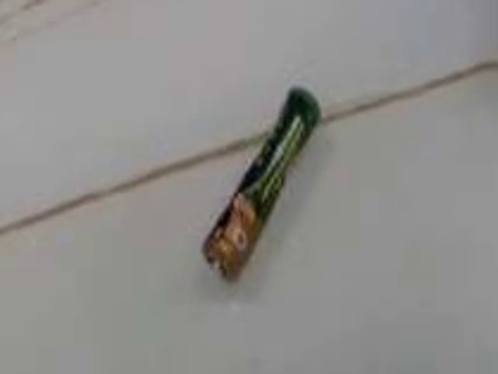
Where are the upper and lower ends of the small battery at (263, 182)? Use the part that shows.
(310, 94) and (216, 271)

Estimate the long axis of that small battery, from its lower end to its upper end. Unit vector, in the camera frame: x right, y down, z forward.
x=0.53, y=-0.72, z=0.44

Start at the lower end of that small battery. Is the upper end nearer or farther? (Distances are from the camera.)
farther

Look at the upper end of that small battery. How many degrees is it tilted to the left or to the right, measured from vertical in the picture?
28 deg to the right

